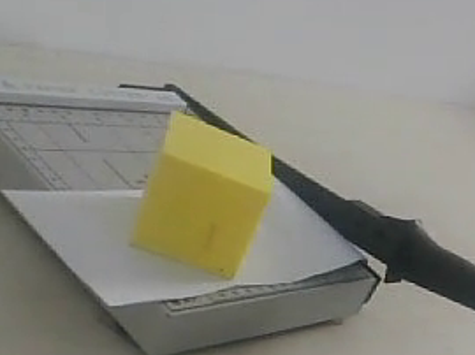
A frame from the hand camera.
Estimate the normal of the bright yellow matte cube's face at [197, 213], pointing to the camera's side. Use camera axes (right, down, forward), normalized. x=-0.05, y=0.42, z=-0.91
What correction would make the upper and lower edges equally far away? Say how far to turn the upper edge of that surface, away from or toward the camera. Turn it 27° away from the camera
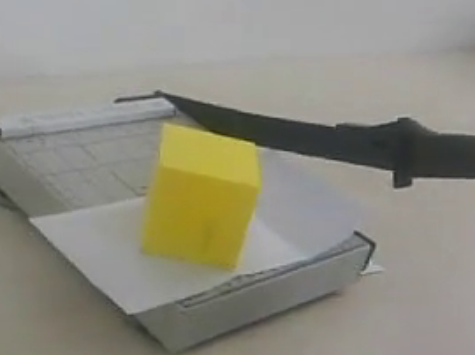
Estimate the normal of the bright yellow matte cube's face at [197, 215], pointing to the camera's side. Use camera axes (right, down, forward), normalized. x=0.03, y=0.47, z=-0.88
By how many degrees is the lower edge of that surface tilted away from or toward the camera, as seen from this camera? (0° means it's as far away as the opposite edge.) 31° away from the camera
